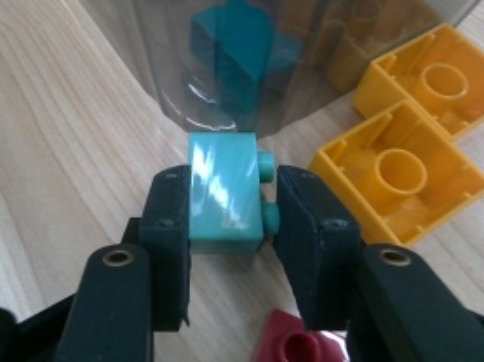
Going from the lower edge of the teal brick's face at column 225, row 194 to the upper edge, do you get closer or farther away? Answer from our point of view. farther away
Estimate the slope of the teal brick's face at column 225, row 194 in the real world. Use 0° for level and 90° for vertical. 5 degrees
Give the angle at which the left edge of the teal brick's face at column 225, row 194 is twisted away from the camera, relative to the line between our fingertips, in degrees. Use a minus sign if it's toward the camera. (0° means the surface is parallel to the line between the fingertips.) 5
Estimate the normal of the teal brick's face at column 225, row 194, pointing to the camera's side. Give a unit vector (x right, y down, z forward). x=0.02, y=-0.46, z=-0.89
